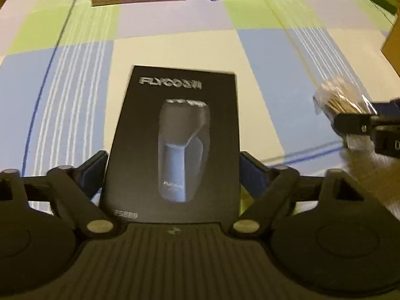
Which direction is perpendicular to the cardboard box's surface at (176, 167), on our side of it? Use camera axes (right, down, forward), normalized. [0.08, -0.45, -0.89]
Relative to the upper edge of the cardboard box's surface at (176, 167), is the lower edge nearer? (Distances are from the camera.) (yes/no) Yes.
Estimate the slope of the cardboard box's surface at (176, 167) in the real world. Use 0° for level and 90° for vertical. 2 degrees.
